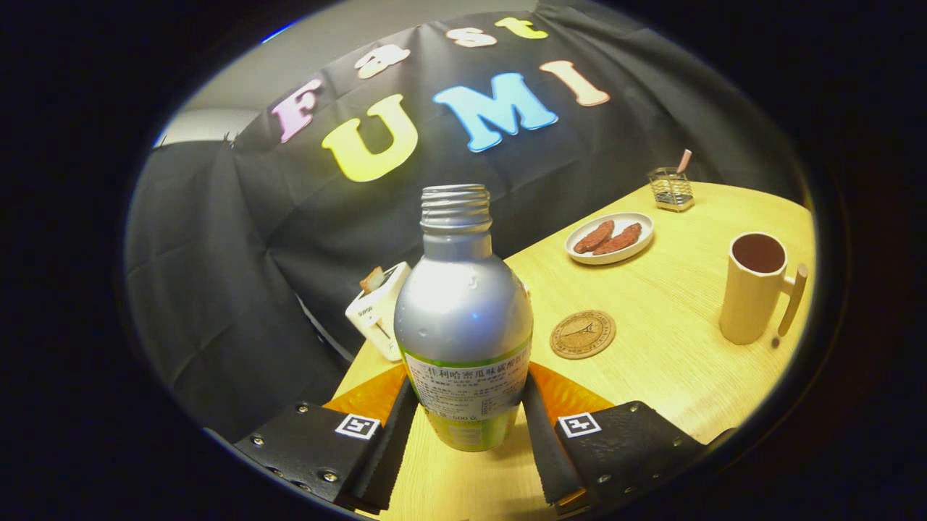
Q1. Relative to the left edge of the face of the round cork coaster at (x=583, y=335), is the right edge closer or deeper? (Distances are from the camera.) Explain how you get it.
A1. Normal (right, down, forward): [-0.51, -0.80, -0.31]
Result: closer

